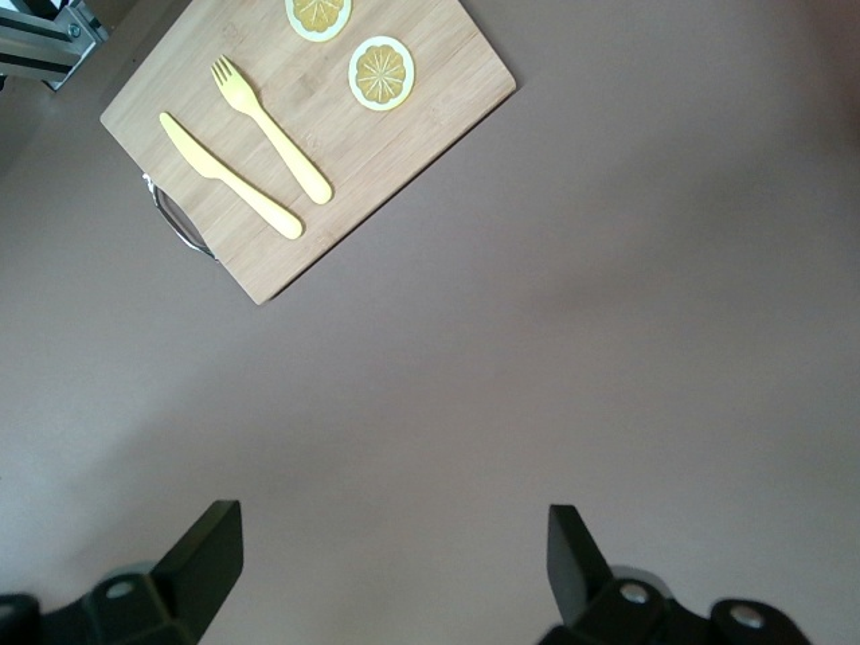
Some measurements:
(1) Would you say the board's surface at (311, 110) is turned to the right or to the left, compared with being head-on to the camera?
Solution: Left.
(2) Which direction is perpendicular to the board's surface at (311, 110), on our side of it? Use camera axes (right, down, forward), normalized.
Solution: [-0.16, 0.31, -0.94]
